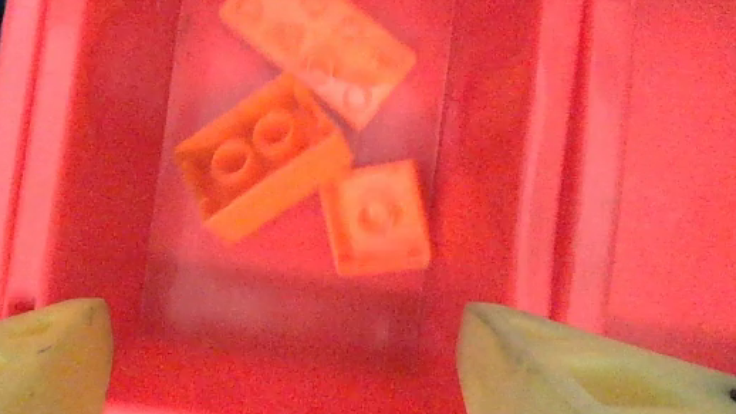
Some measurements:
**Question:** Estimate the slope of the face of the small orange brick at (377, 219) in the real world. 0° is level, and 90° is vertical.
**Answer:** 4°

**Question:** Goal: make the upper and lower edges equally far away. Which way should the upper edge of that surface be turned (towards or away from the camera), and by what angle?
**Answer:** Turn it 10° away from the camera

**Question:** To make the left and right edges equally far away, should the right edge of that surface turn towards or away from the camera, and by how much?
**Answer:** Turn it 4° towards the camera

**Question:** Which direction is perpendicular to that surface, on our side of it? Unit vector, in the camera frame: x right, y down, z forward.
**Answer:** (0.05, 0.15, -0.99)

